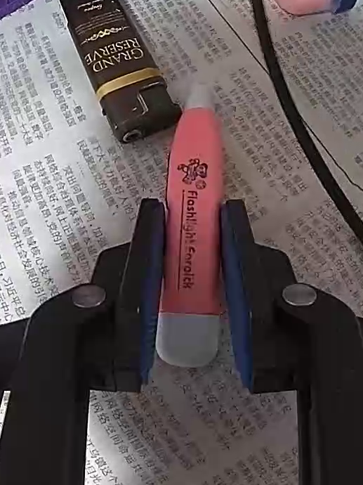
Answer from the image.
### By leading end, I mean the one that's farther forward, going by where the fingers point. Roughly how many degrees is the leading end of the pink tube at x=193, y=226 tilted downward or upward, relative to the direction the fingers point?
up by 42°

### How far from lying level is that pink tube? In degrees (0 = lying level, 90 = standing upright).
1°

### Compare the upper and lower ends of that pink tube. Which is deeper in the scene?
upper

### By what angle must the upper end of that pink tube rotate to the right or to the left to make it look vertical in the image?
turn it left by 2°

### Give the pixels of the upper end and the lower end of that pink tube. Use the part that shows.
x=198, y=85 and x=187, y=366

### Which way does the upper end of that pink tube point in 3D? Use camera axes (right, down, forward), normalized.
[0.05, -0.97, 0.24]

